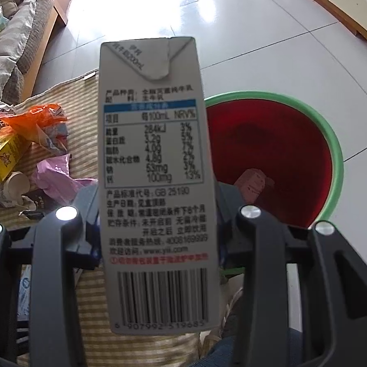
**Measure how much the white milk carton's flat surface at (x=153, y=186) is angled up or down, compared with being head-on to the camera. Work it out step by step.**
Normal (right, down, forward): [0.07, -0.06, -1.00]
Result: up by 3 deg

